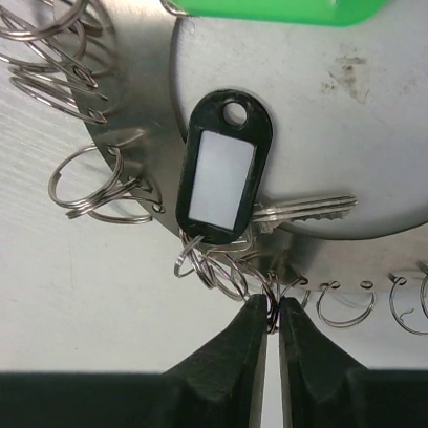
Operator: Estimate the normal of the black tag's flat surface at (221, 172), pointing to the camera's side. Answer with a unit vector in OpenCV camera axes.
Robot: x=-0.18, y=0.57, z=-0.80
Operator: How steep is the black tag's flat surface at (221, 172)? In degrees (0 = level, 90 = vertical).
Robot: 9°
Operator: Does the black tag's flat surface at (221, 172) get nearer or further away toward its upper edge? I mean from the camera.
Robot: nearer
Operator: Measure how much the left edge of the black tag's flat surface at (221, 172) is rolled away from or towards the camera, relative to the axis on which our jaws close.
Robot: 3° away from the camera
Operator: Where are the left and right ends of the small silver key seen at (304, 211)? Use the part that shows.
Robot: (251, 218) and (357, 203)
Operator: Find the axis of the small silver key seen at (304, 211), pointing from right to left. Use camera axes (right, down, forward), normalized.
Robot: x=-0.93, y=0.14, z=0.34
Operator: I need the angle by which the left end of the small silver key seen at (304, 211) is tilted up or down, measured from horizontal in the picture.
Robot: 8° down
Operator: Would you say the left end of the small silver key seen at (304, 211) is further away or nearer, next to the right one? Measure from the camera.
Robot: further away
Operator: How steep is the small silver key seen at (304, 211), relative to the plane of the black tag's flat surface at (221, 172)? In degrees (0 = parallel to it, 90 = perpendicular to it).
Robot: 1°
